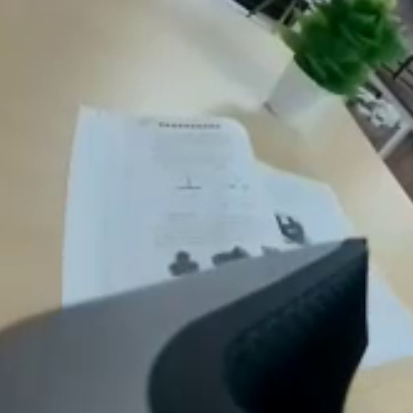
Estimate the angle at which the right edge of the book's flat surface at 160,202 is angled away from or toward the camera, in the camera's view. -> away from the camera by 4°
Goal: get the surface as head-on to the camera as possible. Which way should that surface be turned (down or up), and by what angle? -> turn it down by 42°
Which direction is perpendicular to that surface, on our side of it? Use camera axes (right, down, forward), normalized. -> (0.12, -0.66, -0.74)
